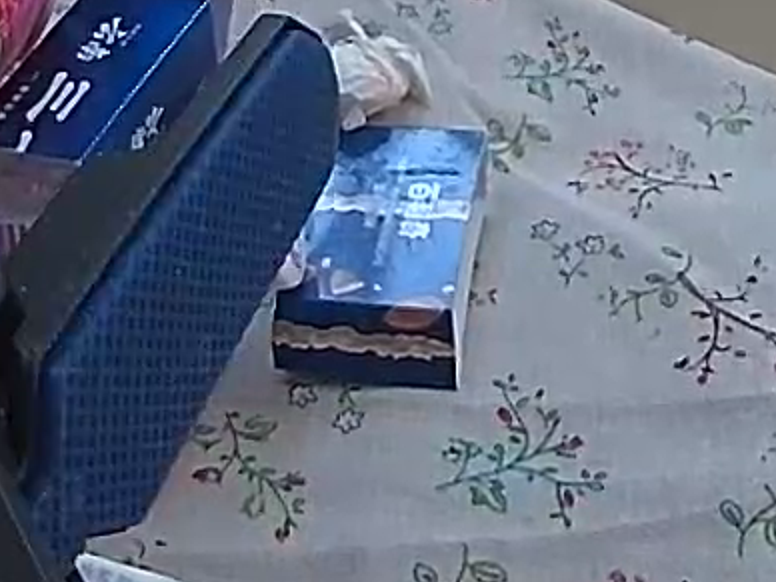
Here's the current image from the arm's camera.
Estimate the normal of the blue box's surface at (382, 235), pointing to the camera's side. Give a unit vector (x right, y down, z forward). x=-0.12, y=-0.69, z=-0.72
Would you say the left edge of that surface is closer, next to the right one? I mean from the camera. no
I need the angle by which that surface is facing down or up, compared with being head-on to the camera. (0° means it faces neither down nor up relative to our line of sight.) 47° up
